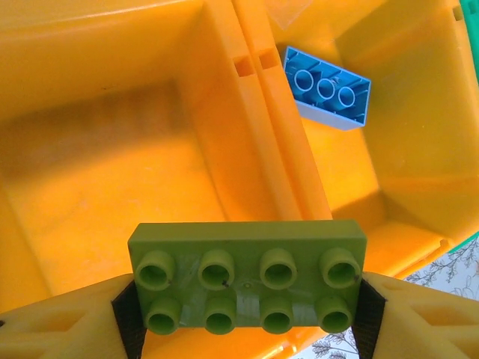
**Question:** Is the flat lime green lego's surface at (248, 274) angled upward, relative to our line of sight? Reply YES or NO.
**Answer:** NO

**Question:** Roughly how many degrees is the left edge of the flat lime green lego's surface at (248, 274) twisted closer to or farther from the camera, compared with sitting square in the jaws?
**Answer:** 0°

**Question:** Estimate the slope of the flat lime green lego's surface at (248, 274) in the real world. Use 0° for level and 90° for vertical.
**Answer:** 27°

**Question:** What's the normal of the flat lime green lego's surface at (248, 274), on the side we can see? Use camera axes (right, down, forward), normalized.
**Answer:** [-0.02, 0.31, -0.95]

